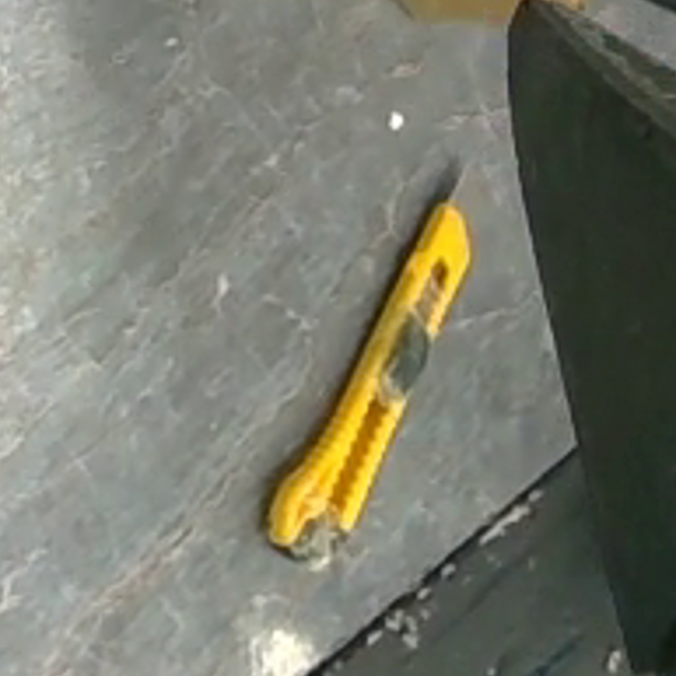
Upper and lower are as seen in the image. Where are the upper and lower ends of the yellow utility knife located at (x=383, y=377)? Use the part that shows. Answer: (x=464, y=206) and (x=296, y=557)
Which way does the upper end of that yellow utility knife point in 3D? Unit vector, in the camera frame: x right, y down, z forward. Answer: (0.44, -0.80, 0.41)
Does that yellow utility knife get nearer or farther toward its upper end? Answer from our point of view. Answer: Farther
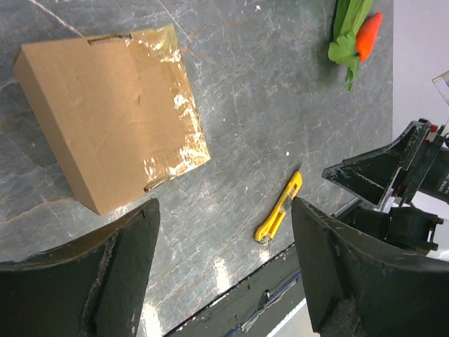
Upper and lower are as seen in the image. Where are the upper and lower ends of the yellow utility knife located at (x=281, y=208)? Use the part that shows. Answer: (x=300, y=173) and (x=261, y=244)
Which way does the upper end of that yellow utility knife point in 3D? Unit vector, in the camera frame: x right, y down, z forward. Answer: (0.53, -0.76, 0.38)
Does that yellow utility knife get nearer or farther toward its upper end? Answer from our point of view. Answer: Farther
